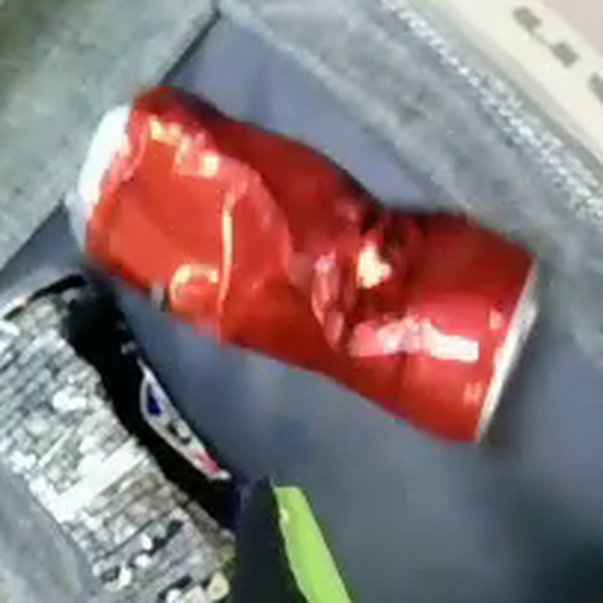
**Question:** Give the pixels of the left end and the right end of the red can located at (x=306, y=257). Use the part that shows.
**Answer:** (x=90, y=151) and (x=516, y=370)

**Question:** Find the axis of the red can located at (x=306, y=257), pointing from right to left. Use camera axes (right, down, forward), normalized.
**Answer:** x=-0.89, y=-0.45, z=0.07

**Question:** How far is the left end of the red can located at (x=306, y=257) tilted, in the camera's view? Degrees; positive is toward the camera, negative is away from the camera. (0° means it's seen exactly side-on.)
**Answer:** -5

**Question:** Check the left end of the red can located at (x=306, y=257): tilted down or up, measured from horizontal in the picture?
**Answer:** Up

